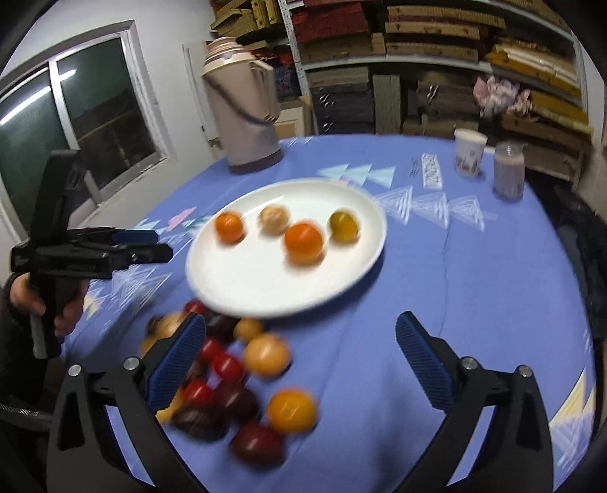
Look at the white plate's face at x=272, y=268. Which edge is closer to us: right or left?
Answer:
the right edge
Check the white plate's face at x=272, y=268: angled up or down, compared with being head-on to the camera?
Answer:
up
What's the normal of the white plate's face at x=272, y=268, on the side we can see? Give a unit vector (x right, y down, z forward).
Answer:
x=-0.20, y=-0.73, z=-0.65
